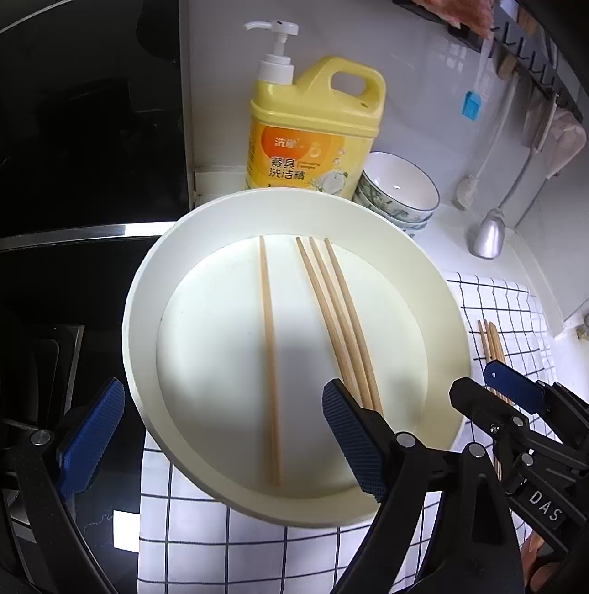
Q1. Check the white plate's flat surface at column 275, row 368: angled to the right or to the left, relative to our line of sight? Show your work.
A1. Normal (right, down, forward): (0.24, -0.54, -0.81)
Result: to the right

